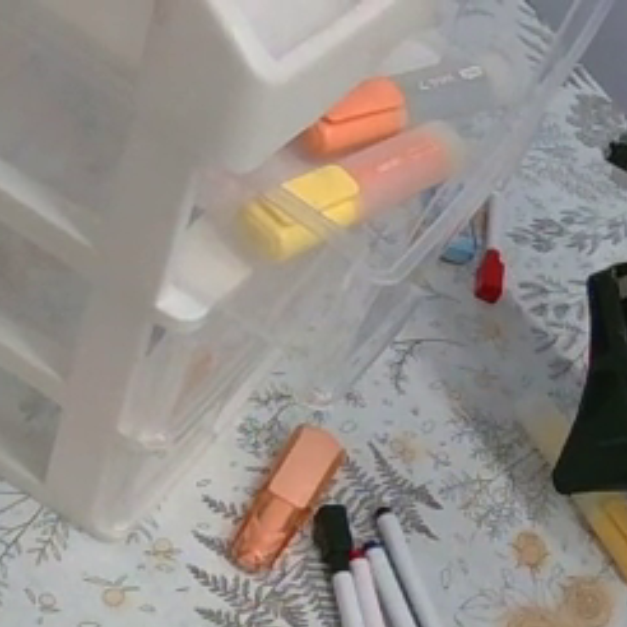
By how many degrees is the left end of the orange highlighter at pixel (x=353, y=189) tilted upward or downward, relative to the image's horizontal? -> 26 degrees down
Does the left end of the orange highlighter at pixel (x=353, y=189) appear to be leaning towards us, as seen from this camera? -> Yes
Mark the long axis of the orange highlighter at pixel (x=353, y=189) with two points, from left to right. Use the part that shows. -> (x=247, y=240) and (x=461, y=137)
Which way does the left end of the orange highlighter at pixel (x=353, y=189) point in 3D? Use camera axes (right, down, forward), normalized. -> x=-0.62, y=0.35, z=-0.70
